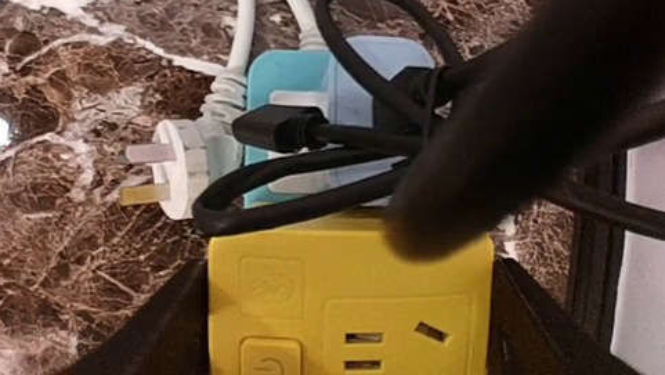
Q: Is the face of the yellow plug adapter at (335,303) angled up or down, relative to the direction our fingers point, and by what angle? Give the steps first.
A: Normal (right, down, forward): (0.03, 0.06, -1.00)
Fingers: (0.04, -0.68, 0.73)
Result: Up by 39°
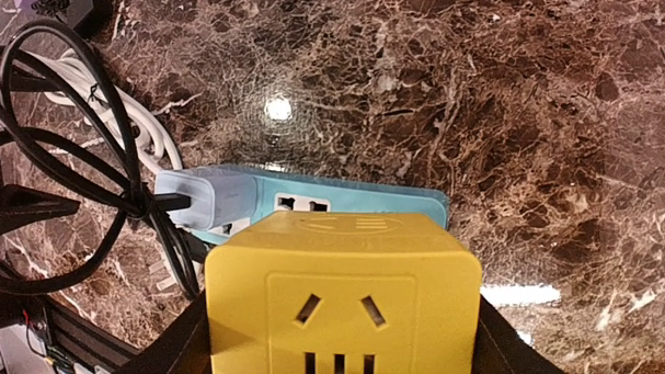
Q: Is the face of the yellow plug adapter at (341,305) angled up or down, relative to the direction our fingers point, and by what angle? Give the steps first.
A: Normal (right, down, forward): (-0.06, 0.05, -1.00)
Fingers: (0.02, -0.60, 0.80)
Result: Up by 34°
